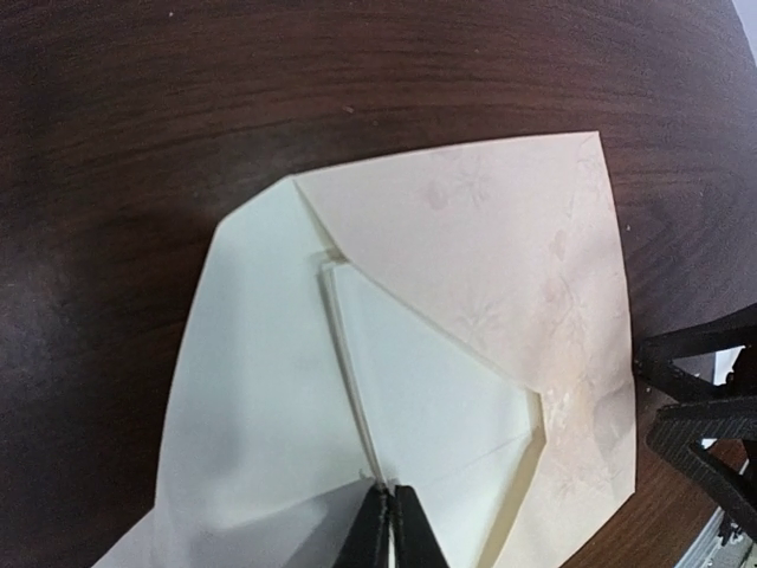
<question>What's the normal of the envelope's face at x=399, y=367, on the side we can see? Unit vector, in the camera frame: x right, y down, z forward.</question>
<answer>x=0.39, y=0.02, z=-0.92</answer>
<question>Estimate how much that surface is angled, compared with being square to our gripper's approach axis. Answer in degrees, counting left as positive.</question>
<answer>-26</answer>
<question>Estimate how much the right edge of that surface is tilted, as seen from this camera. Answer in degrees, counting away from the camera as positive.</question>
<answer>26</answer>
